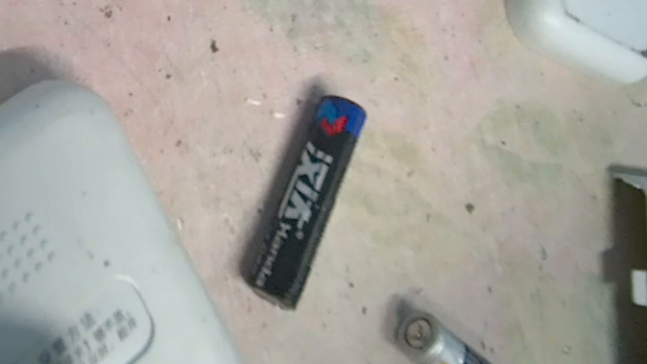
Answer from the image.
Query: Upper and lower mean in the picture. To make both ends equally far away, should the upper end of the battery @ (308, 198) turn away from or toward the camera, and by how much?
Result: Turn it toward the camera by 14 degrees
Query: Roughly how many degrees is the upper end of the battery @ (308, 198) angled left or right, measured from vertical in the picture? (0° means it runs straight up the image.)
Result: Right by 21 degrees
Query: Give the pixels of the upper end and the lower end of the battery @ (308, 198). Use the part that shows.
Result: (346, 99) and (268, 299)
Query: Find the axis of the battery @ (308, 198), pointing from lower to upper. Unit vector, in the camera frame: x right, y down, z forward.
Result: [0.38, -0.89, 0.26]
